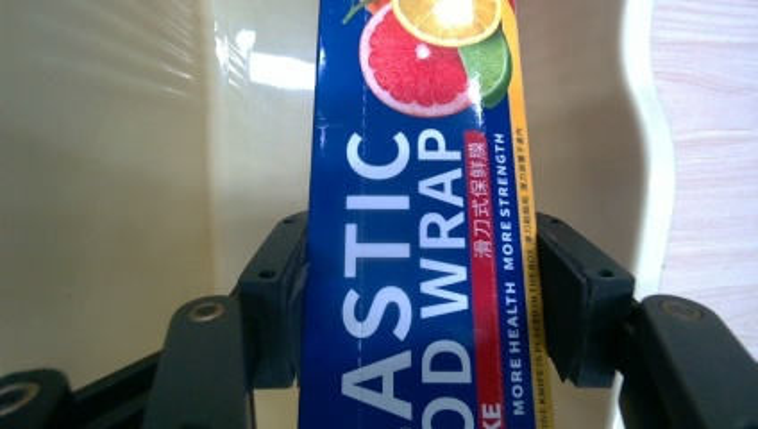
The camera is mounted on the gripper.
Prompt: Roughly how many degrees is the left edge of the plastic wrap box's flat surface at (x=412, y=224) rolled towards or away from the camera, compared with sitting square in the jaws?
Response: towards by 2°

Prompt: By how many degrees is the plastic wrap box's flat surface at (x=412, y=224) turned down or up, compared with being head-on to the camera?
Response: up by 10°

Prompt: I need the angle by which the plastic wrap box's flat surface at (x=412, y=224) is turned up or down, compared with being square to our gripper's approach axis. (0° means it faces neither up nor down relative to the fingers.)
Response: up by 29°

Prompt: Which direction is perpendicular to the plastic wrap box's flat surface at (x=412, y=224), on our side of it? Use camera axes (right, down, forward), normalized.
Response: [0.03, -0.19, -0.98]

